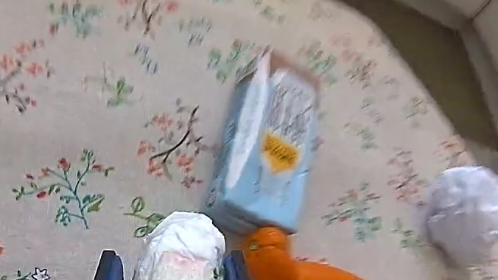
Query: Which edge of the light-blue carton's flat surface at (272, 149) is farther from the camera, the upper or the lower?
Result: upper
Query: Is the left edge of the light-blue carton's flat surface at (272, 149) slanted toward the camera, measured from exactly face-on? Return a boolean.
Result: true
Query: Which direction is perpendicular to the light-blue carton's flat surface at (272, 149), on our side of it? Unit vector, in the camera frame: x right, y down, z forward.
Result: [0.54, -0.36, -0.76]
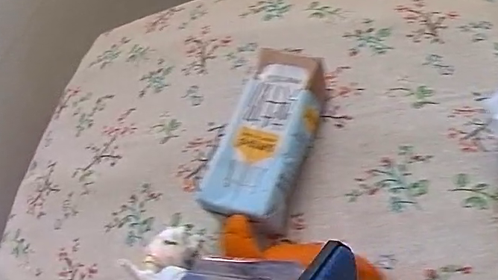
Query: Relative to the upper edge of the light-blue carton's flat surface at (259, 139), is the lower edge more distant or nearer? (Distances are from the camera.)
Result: nearer
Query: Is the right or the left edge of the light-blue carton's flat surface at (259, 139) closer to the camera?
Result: right
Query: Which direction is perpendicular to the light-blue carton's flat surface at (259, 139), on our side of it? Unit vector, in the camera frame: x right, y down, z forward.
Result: [-0.26, -0.51, -0.82]
